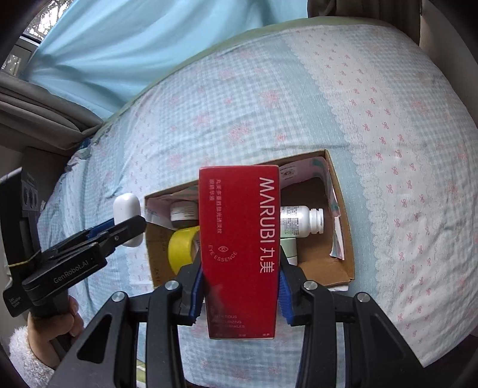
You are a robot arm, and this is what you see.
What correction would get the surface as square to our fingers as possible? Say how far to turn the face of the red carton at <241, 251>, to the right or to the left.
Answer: 0°
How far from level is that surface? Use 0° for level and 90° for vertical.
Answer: 23°
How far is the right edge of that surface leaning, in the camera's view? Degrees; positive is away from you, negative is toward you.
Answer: 0
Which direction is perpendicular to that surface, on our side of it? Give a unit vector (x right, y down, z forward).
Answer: (-0.01, -0.04, -1.00)
